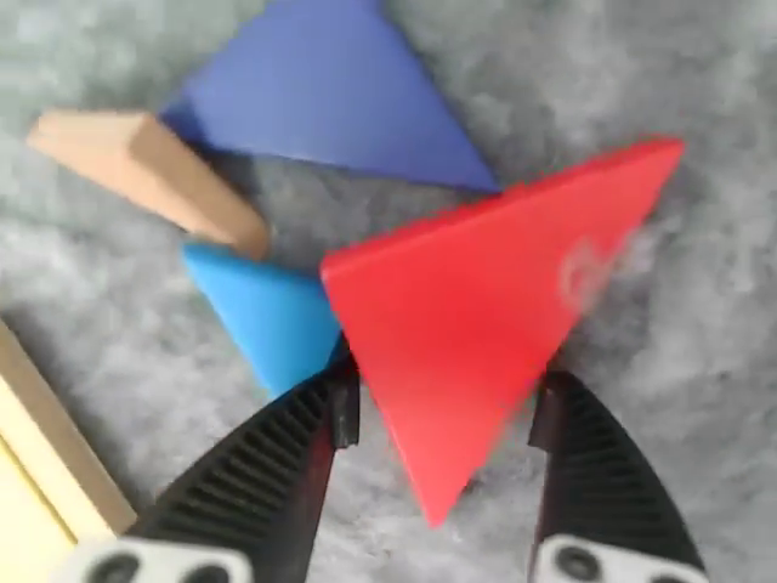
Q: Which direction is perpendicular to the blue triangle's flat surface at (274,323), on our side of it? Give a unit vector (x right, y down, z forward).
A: (0.00, 0.39, -0.92)
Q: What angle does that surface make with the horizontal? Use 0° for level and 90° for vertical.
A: 6 degrees
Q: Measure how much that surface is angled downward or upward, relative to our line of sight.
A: down by 26 degrees
